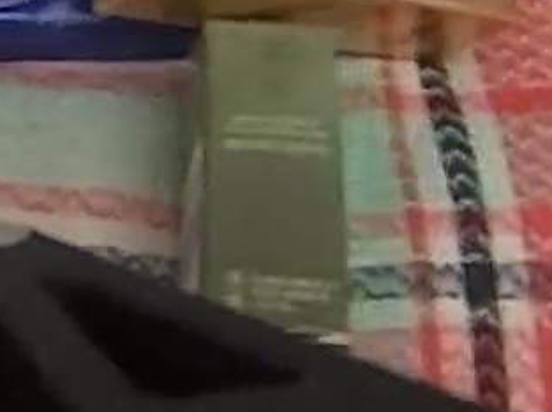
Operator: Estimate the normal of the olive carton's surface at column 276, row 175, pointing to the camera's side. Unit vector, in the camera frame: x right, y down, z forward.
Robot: x=0.24, y=-0.59, z=-0.77
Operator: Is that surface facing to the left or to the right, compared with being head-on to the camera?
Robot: To the right
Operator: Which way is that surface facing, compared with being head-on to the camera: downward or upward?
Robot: Upward
